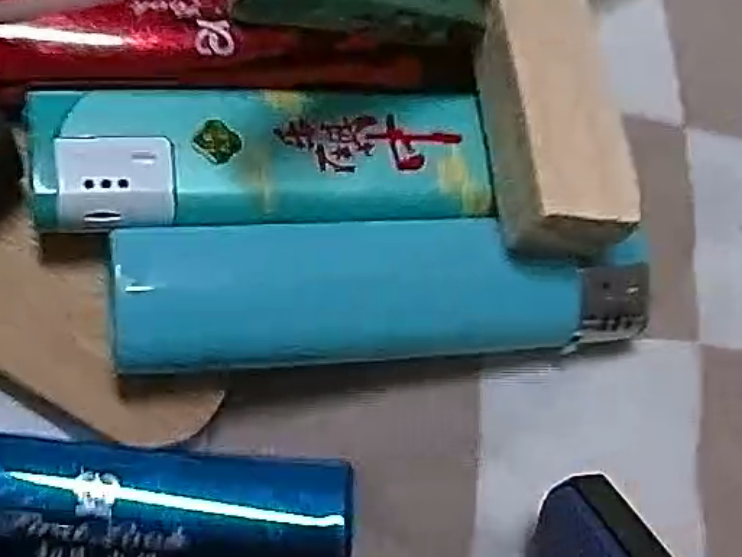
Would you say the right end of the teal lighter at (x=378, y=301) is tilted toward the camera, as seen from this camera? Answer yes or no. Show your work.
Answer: Ends: right (x=648, y=303); left (x=105, y=296)
Axis, left to right (right, down, forward): [0.95, 0.02, 0.31]
Result: No.
